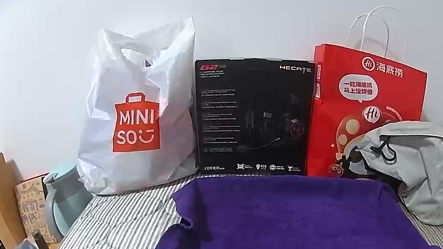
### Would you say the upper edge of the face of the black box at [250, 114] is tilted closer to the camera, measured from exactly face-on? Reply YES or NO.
YES

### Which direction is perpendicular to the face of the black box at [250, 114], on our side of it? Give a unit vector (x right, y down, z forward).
x=-0.10, y=0.23, z=-0.97

